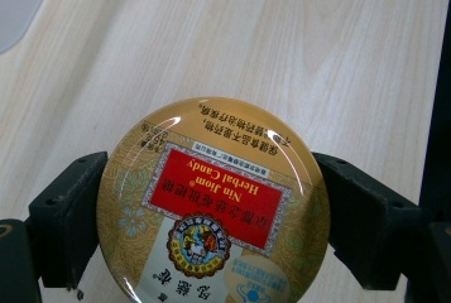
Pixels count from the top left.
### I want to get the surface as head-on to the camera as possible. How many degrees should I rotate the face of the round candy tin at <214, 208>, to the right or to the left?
turn it left by 5°

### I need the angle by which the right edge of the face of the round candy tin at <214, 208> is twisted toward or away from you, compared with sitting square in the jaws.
toward by 1°

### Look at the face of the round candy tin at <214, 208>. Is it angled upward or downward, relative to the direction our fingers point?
up

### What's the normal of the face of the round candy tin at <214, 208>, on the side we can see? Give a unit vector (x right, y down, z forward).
(0.13, -0.11, -0.99)

